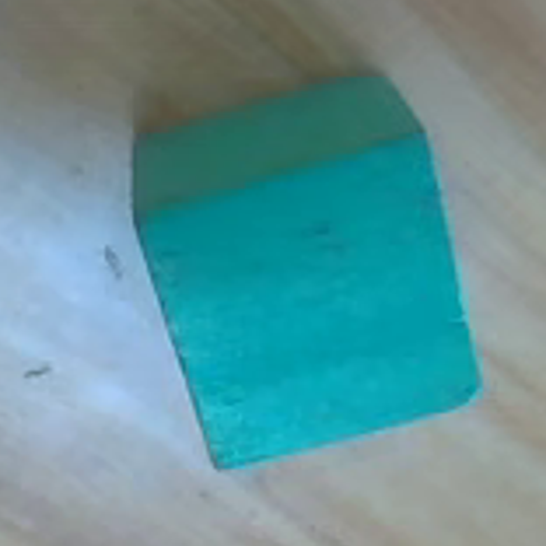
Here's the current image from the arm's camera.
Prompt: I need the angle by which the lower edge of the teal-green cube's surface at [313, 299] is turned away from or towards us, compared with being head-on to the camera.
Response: away by 20°

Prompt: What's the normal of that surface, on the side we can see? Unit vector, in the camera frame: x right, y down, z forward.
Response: x=0.08, y=0.33, z=-0.94

